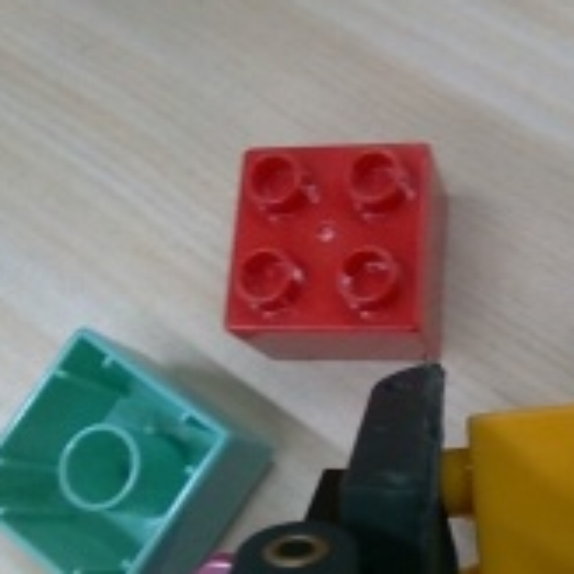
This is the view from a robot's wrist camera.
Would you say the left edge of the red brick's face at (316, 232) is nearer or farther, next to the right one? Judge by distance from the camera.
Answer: farther
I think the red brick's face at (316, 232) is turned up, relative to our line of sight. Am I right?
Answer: yep
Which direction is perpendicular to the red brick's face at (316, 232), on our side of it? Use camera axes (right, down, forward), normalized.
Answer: (-0.33, -0.32, -0.89)
